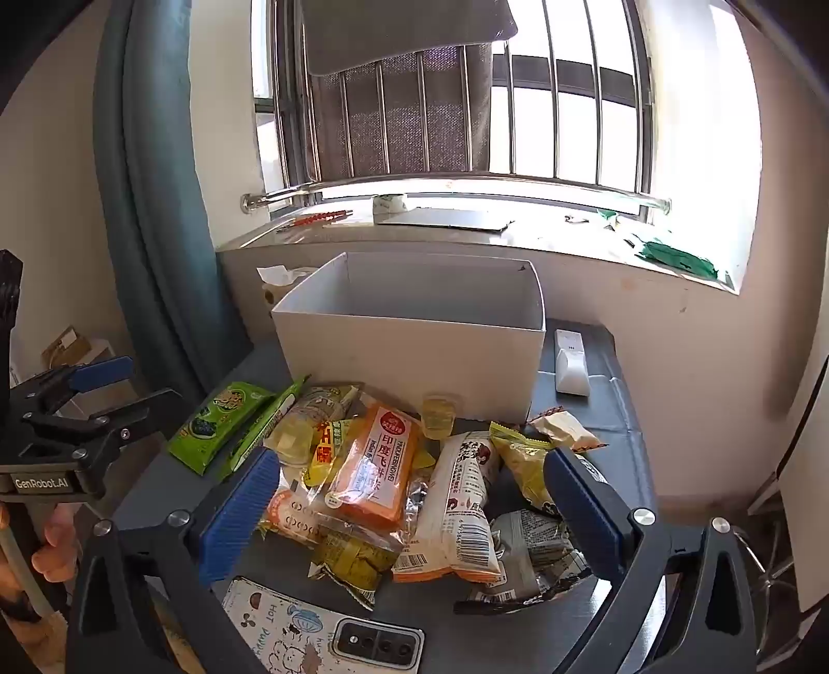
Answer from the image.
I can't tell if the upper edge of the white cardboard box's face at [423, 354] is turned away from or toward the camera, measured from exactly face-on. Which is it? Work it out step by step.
Normal (right, down, forward): [-0.24, 0.53, -0.81]
Result: Toward
